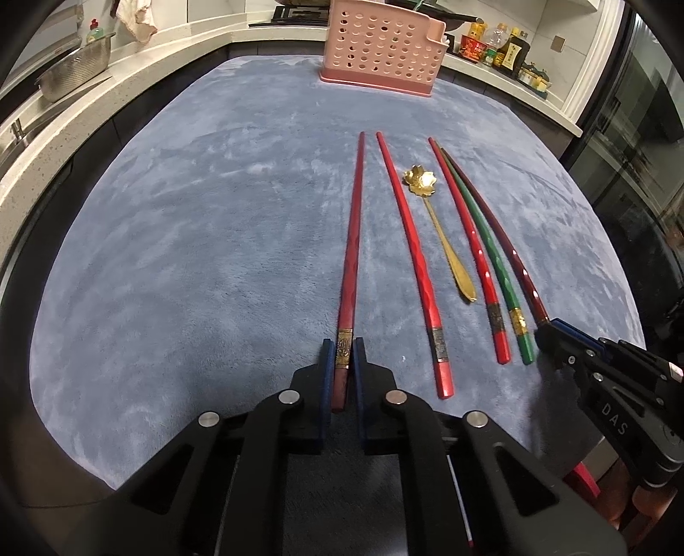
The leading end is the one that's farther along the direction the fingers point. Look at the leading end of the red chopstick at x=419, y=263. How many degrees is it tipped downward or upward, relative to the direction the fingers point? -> 45 deg up
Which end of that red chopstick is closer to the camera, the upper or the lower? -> lower
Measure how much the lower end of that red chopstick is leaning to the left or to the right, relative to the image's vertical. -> 14 deg right
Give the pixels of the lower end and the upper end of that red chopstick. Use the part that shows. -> x=446, y=398 and x=377, y=132
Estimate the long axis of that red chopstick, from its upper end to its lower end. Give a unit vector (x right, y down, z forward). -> [0.08, 0.87, -0.48]
